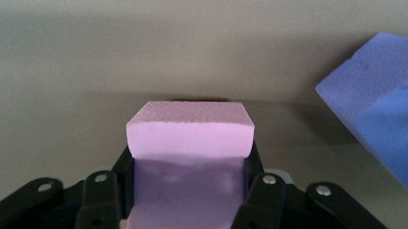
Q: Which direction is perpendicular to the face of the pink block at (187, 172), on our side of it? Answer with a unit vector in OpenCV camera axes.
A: x=0.02, y=0.27, z=-0.96
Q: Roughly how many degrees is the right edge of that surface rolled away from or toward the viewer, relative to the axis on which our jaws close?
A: 3° away from the viewer.
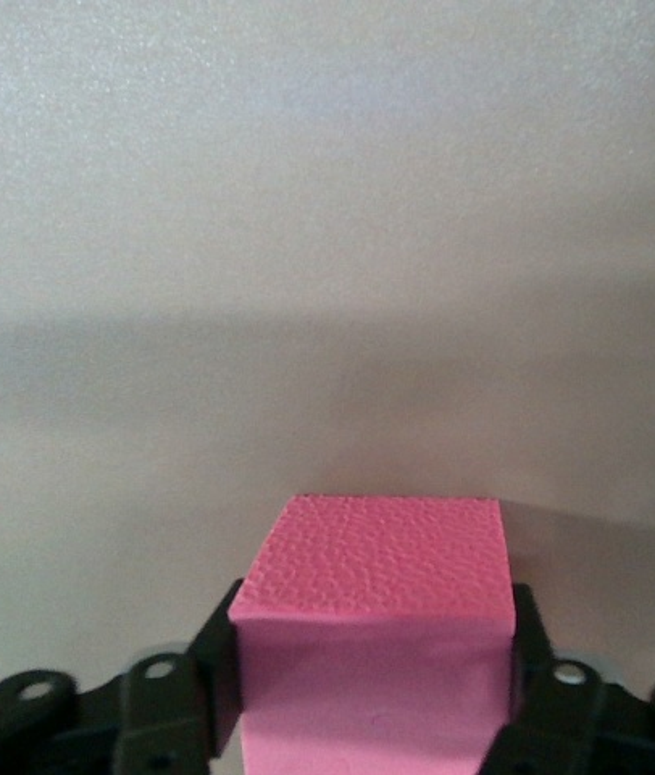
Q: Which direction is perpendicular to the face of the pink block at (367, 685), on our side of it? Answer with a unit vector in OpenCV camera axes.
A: x=-0.17, y=0.23, z=-0.96
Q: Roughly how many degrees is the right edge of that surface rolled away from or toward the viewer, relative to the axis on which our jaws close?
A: 2° toward the viewer.
